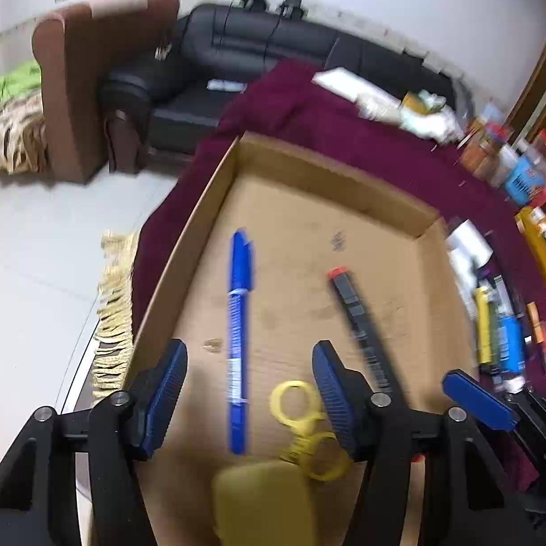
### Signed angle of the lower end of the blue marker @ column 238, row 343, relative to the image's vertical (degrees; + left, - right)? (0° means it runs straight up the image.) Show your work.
Ends: lower column 236, row 454; upper column 241, row 230
Result: 1

